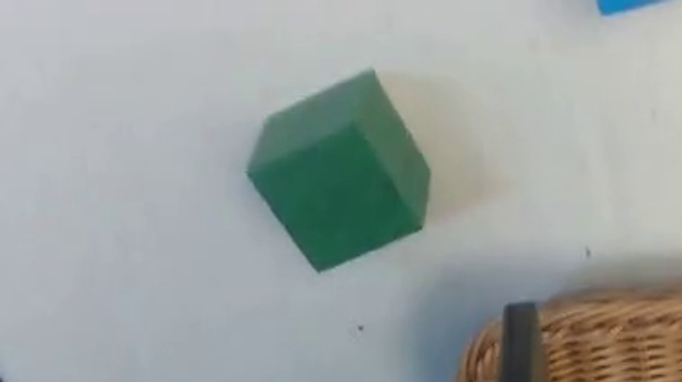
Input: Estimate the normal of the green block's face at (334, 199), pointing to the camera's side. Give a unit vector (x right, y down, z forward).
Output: (-0.15, 0.45, -0.88)
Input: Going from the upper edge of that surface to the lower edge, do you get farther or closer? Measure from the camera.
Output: Farther.
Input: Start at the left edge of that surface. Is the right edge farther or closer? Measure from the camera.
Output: Closer.
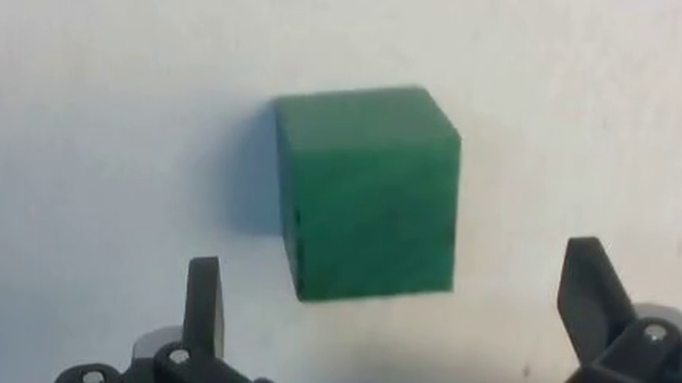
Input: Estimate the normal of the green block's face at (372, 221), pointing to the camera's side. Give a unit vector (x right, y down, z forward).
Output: (0.13, 0.36, -0.92)
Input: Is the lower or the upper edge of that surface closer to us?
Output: Upper.
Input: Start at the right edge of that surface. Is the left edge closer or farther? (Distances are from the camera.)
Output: Closer.
